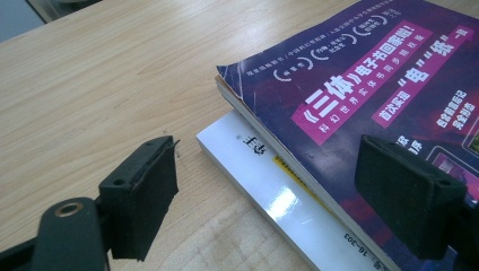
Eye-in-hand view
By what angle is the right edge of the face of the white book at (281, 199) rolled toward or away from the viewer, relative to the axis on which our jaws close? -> 7 degrees toward the viewer
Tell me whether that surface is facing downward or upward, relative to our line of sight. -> upward
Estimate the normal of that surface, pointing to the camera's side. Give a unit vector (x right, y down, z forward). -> (-0.12, -0.55, -0.83)
